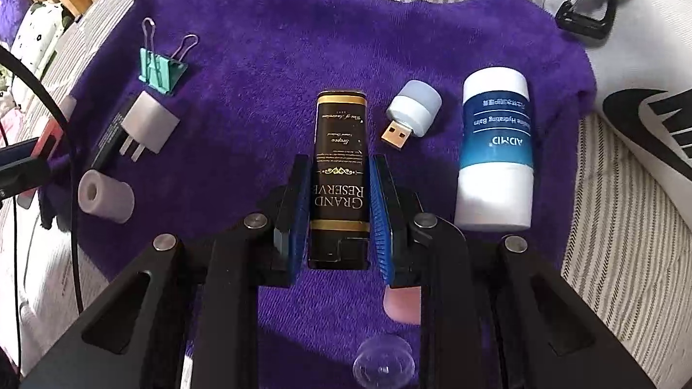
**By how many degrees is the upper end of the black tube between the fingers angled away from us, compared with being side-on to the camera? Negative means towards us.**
10

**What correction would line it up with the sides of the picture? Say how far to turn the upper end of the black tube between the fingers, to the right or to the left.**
Turn it 3° to the left.

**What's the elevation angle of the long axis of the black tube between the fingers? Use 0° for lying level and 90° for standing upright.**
5°.

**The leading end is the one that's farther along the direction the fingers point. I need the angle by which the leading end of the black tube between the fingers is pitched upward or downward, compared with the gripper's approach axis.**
49° upward.

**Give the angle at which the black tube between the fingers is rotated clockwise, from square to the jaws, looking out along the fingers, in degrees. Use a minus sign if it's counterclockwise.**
4

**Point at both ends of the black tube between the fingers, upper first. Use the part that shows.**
(345, 90) and (335, 270)

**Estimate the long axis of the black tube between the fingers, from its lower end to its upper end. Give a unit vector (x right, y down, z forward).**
[0.04, -0.99, 0.11]

